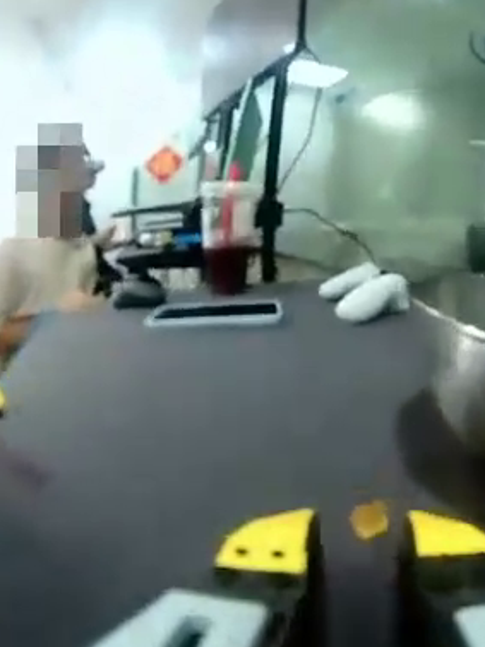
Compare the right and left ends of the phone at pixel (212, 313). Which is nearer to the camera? right
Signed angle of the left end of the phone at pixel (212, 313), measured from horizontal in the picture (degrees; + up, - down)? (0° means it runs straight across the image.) -2
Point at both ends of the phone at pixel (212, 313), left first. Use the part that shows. (144, 316) and (281, 312)
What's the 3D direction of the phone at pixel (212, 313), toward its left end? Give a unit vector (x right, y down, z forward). [-0.99, 0.02, 0.15]
